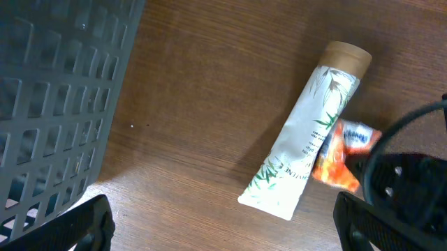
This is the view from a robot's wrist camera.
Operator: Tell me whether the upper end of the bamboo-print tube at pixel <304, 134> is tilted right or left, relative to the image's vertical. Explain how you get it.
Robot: Ends: upper <351, 44>; lower <262, 216>
Result: right
